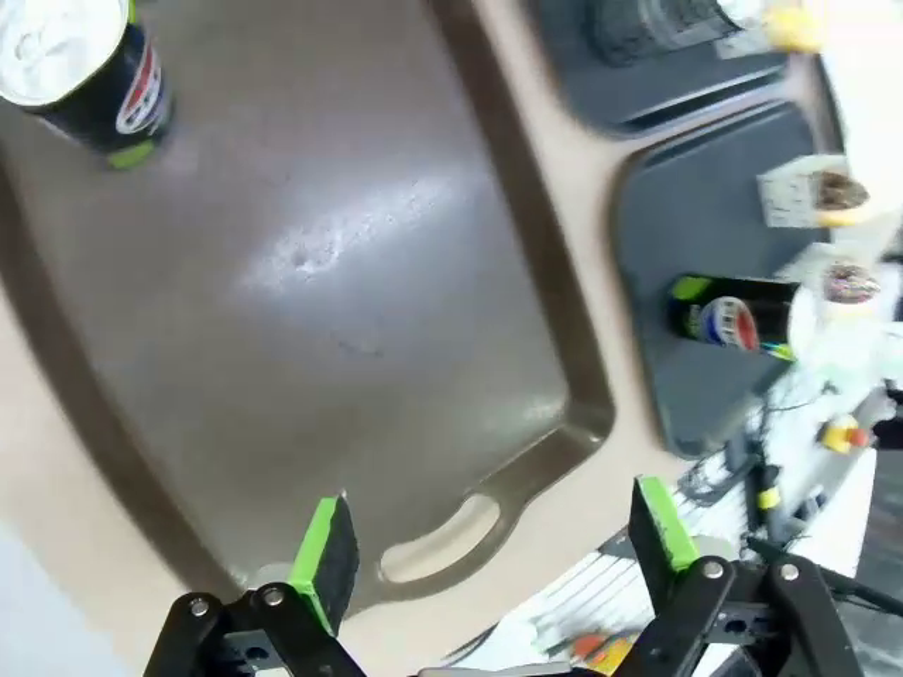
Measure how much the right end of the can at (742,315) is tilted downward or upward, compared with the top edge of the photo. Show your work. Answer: Ends: right (817,326); left (667,305)
Result: 8 deg down.
